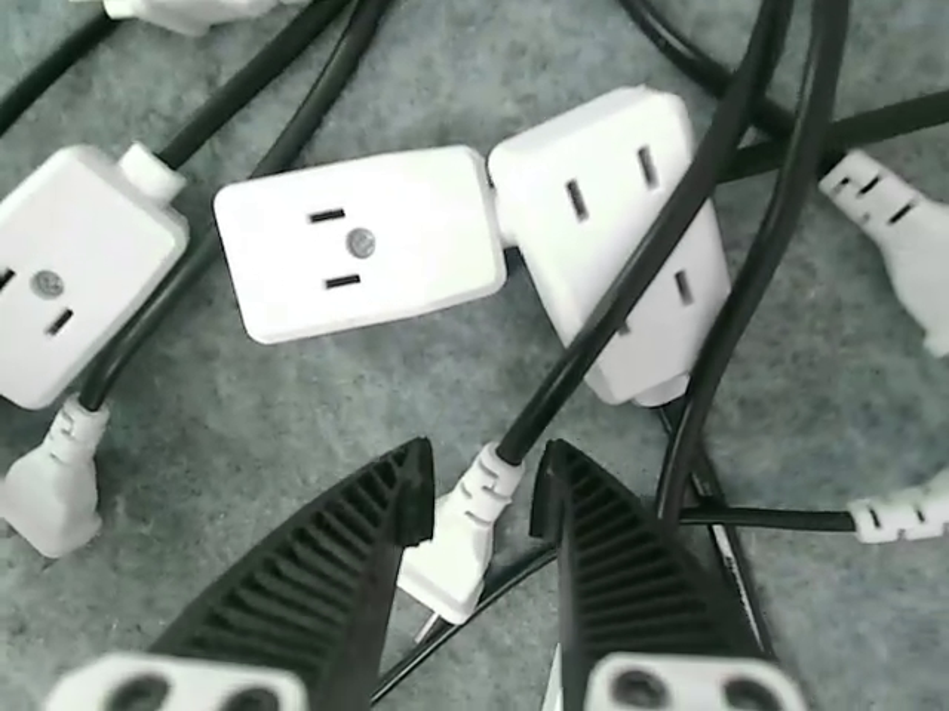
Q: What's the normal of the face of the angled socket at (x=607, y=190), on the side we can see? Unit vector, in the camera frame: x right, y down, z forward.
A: (-0.06, 0.14, -0.99)
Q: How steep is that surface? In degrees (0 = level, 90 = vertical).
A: 9°
